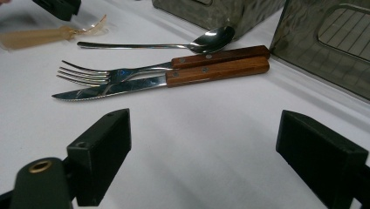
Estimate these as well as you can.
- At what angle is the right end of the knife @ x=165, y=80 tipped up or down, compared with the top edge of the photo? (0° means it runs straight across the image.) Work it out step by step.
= Ends: right x=268, y=63; left x=53, y=99
Result: Up by 10 degrees.
